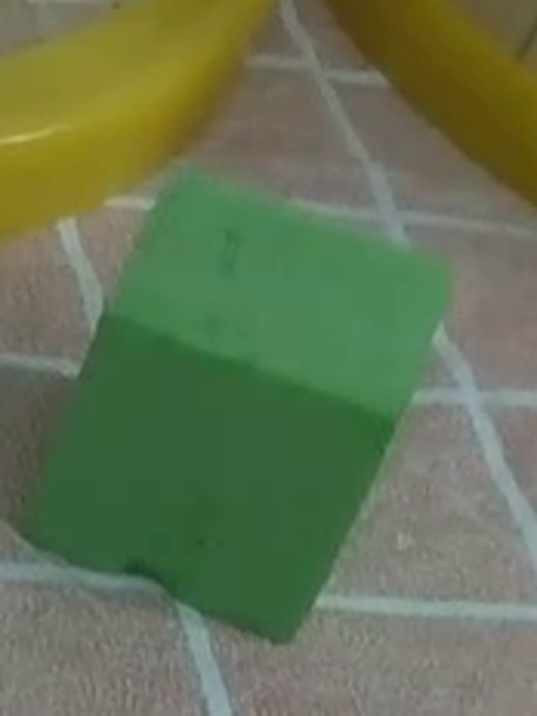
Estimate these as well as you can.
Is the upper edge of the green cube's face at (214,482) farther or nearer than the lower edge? Nearer.
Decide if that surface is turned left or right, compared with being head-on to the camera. Left.
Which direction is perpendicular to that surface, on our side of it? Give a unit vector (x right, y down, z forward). (-0.17, 0.49, -0.85)
